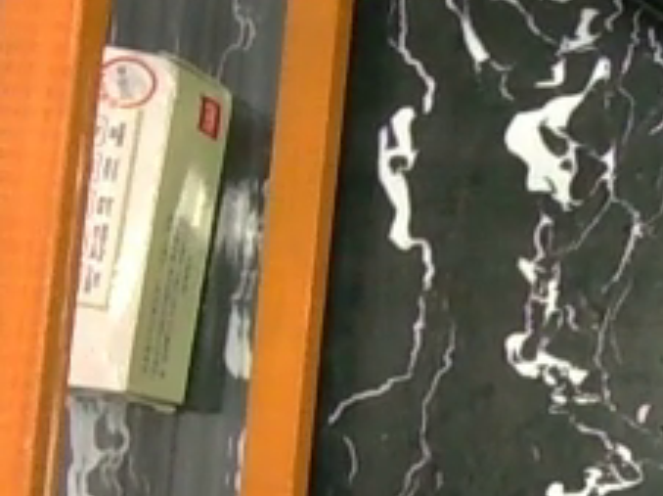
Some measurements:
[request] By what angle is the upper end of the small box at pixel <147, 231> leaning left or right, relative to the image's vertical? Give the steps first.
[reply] Ends: upper <163, 55>; lower <131, 402>
Result: Right by 5°.
